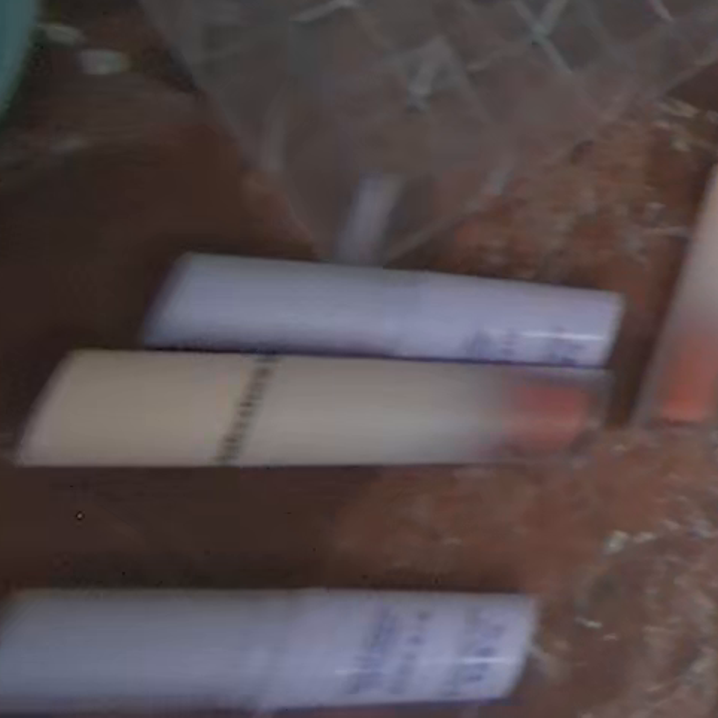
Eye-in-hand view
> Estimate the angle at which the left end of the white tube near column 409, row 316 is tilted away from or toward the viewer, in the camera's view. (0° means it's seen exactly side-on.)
0°
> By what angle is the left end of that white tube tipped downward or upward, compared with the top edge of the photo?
4° up
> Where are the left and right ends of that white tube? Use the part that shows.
column 155, row 300 and column 617, row 330
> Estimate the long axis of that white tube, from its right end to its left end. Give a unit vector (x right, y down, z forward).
(-0.98, -0.22, 0.01)
